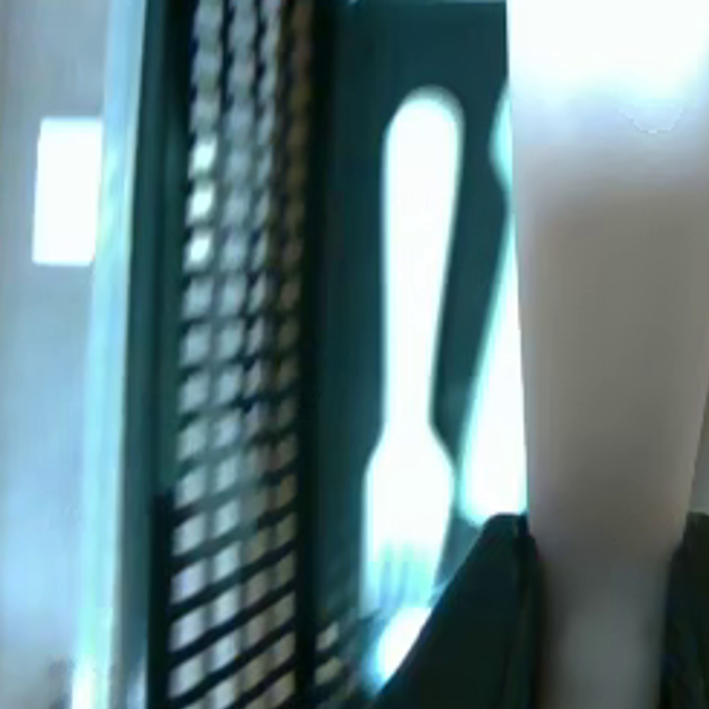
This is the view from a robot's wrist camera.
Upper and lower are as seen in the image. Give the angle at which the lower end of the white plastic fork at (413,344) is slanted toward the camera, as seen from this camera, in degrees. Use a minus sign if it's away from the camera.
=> -7
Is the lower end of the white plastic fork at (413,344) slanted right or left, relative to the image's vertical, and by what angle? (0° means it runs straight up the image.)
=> 3° left
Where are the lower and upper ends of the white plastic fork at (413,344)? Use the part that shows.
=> (401,614) and (425,89)
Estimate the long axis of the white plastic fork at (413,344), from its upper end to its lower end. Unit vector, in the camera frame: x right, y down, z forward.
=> x=-0.03, y=0.99, z=0.12
